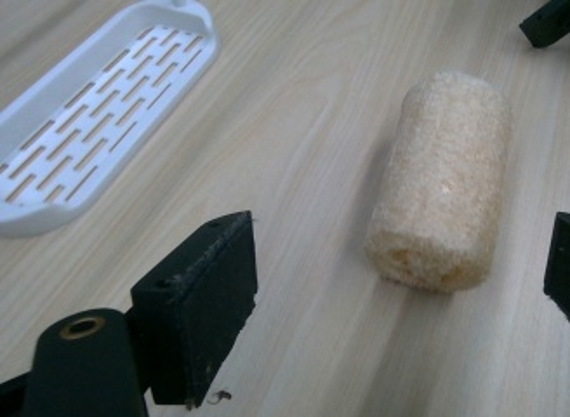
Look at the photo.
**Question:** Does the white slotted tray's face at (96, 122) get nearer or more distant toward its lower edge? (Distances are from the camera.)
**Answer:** Nearer

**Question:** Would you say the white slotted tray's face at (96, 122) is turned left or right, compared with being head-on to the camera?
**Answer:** Left

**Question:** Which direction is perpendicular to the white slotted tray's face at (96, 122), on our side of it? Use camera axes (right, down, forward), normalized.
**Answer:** [-0.18, -0.47, -0.86]

